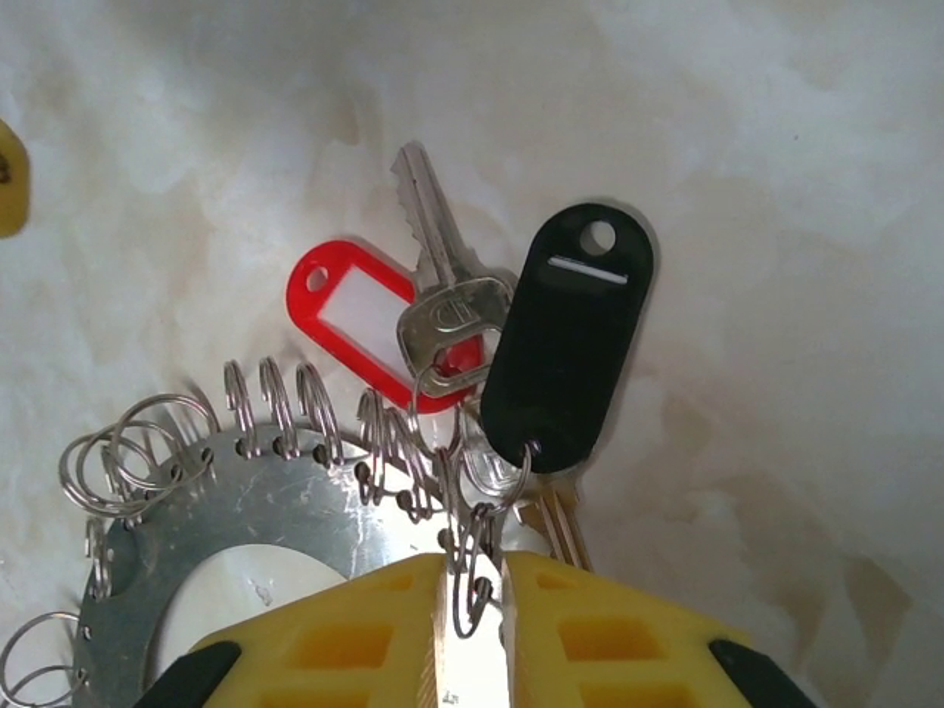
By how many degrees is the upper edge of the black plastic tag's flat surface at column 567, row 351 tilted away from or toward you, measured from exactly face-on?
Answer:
5° away
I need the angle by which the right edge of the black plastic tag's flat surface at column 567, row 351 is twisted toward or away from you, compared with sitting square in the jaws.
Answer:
17° toward
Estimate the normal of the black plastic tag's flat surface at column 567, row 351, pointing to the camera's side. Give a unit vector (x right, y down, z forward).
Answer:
x=-0.28, y=-0.07, z=-0.96
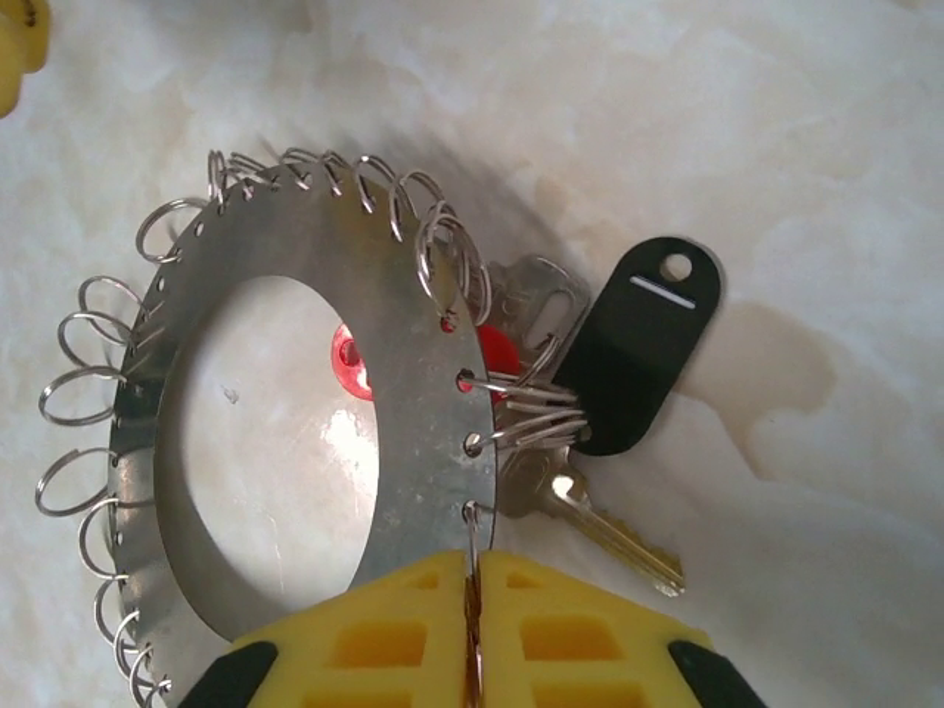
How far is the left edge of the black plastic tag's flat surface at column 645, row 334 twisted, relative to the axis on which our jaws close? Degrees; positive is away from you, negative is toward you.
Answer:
23
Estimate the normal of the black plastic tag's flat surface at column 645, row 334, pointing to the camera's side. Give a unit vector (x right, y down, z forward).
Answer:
x=-0.38, y=-0.16, z=-0.91
